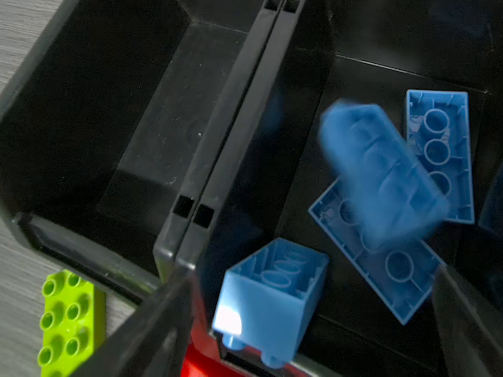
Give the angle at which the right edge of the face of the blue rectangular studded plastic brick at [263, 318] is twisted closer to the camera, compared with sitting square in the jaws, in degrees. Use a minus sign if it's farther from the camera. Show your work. Normal (right, down, forward): (-0.32, -0.16, -0.93)
Line between the fingertips: (0.98, 0.02, -0.20)
Result: 7
